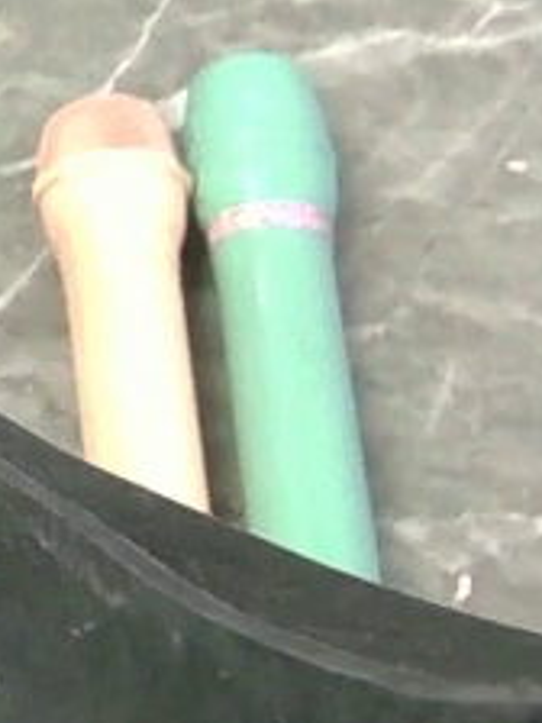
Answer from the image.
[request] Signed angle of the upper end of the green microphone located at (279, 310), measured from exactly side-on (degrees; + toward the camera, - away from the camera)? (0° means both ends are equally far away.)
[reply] -25
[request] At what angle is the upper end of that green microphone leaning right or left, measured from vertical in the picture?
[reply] 7 degrees left
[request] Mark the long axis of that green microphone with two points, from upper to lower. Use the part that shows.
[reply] (246, 53) and (312, 579)
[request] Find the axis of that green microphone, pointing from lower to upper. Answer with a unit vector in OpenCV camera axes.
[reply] x=-0.08, y=-0.92, z=0.38
